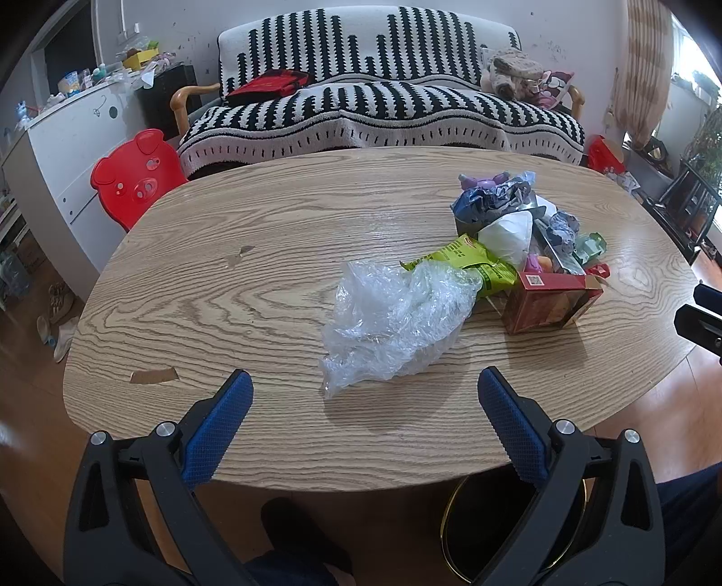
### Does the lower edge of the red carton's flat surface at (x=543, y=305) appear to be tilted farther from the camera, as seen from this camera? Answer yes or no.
yes

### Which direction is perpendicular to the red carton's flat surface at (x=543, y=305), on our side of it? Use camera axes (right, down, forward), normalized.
x=-0.02, y=0.73, z=-0.69

